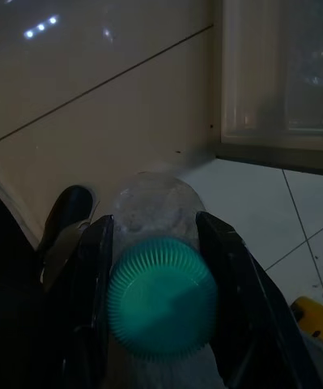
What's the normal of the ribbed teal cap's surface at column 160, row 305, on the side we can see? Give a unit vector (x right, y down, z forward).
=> (0.05, 0.03, -1.00)
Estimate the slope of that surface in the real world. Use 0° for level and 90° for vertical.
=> 20 deg
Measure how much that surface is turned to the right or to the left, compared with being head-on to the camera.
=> 3 deg right
